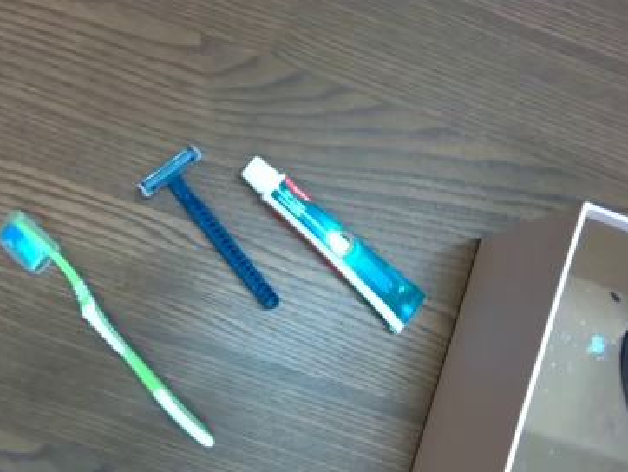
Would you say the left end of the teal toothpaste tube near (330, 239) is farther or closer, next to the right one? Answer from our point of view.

Closer

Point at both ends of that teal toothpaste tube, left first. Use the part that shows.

(248, 163) and (413, 316)

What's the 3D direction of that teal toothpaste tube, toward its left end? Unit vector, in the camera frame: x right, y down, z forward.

(-0.73, -0.67, -0.13)

